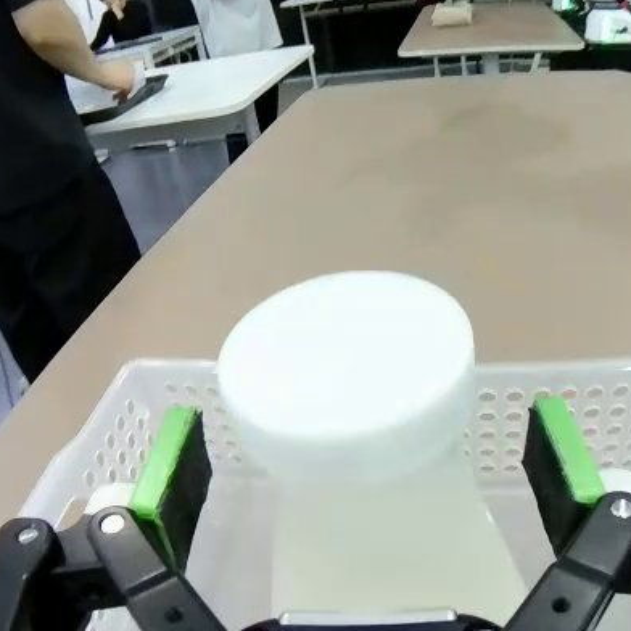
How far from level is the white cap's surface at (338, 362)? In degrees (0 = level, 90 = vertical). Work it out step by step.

Normal (right, down, forward): x=-0.20, y=-0.80, z=-0.57
Up: x=-0.17, y=-0.81, z=-0.57
Result: 2°

